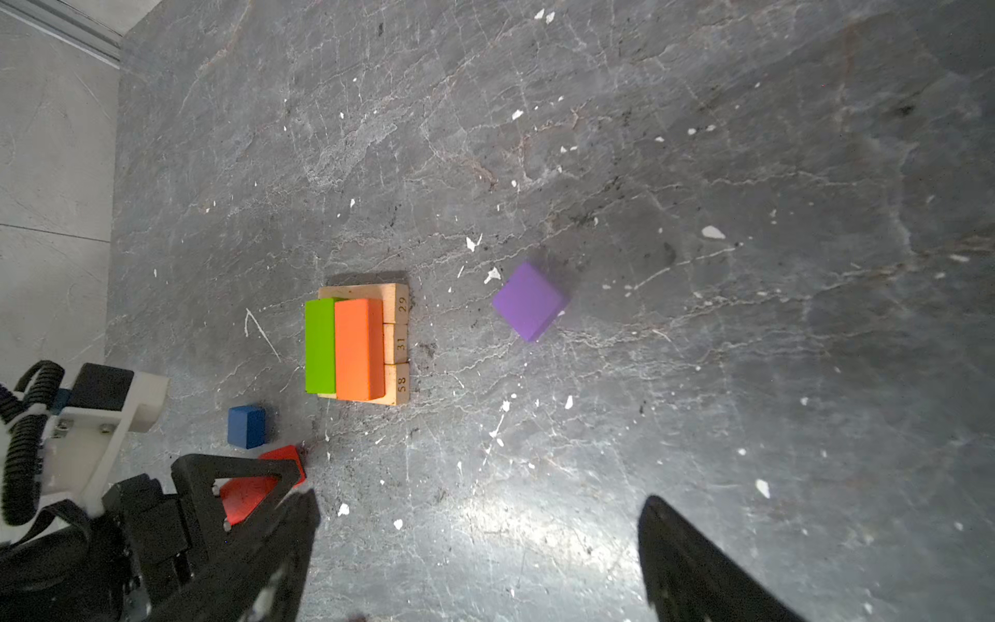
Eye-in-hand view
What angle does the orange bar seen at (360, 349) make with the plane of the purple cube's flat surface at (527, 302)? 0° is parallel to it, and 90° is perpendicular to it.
1 degree
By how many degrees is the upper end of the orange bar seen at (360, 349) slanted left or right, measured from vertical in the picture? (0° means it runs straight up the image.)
1 degree right
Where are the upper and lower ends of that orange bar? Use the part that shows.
(360, 298) and (359, 401)
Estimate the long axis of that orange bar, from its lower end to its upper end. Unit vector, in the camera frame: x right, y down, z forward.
(-0.02, -1.00, 0.07)
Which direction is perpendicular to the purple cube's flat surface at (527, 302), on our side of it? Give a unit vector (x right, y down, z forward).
(-0.42, -0.04, -0.91)
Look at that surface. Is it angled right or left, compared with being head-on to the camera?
left
